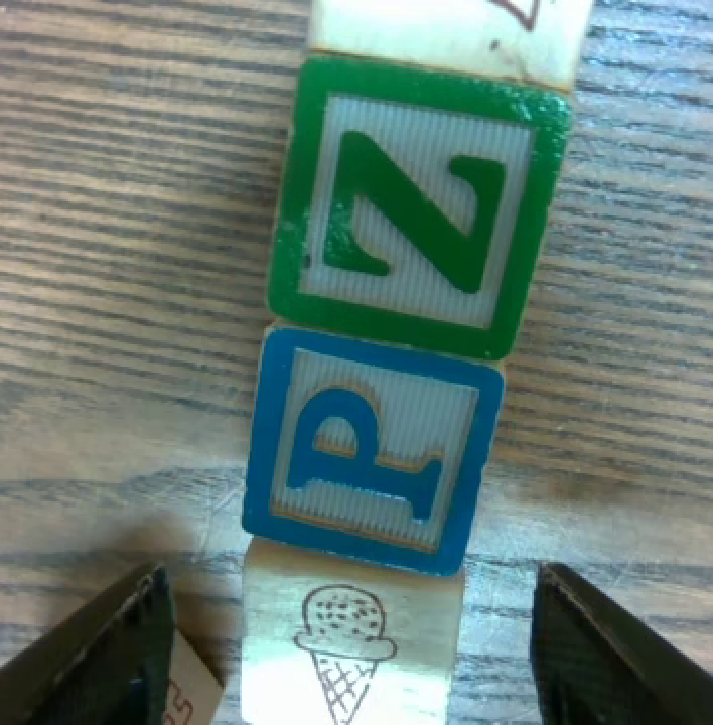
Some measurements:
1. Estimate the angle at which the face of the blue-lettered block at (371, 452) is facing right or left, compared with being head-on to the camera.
7 degrees left
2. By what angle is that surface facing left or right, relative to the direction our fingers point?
8 degrees left
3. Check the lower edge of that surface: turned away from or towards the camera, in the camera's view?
away from the camera
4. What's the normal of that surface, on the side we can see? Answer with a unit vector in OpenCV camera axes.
(-0.13, 0.26, -0.96)
